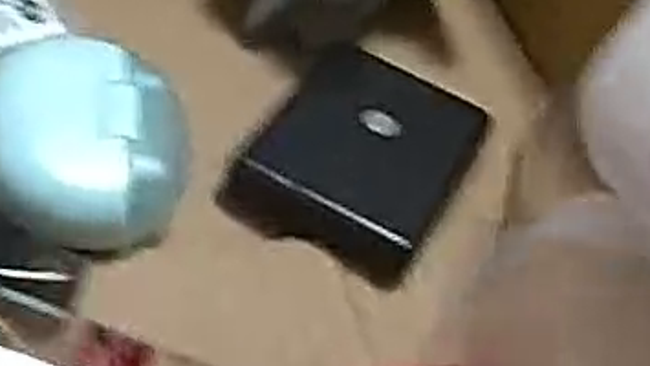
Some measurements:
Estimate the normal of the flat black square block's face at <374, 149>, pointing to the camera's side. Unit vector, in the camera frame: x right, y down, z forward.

[0.28, -0.69, -0.67]

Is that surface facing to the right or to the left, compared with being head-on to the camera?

right

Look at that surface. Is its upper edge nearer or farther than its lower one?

farther

